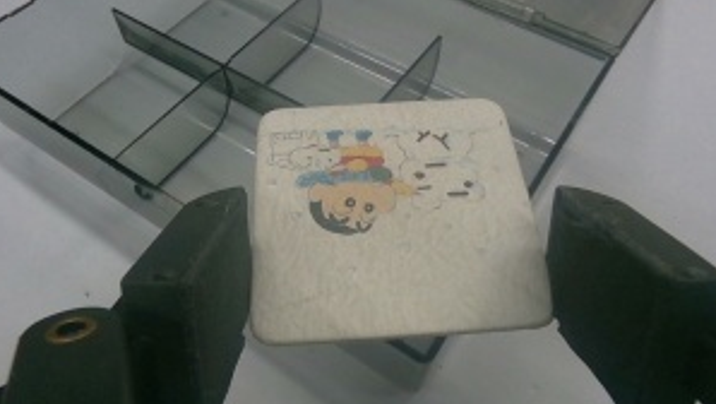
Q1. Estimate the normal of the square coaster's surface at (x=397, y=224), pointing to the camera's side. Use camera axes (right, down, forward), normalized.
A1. [0.02, -0.50, -0.87]

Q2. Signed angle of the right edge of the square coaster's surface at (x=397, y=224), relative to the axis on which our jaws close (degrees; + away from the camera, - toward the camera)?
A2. 1

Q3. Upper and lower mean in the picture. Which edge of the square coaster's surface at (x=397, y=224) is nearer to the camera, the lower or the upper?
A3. lower

